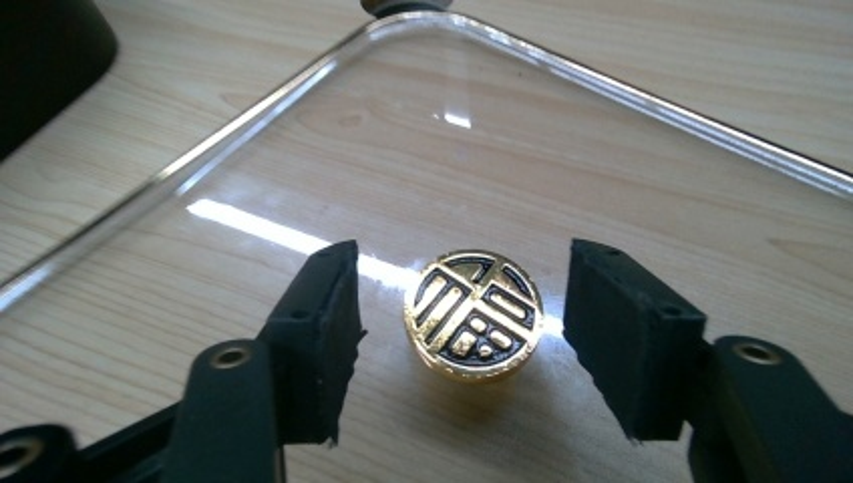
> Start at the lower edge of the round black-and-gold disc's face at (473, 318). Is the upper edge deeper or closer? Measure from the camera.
Deeper.
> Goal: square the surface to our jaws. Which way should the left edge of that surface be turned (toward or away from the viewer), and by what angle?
Turn it toward the viewer by 7°.
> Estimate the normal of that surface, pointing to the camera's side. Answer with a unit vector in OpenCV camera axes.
x=-0.11, y=-0.53, z=-0.84
